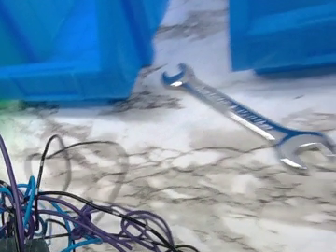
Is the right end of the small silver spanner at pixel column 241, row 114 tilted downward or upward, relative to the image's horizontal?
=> Down.
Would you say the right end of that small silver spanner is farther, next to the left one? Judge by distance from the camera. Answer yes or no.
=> No.
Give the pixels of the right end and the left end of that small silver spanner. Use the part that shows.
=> column 326, row 165 and column 166, row 69
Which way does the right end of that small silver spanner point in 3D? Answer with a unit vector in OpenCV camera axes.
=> [0.63, 0.50, -0.60]
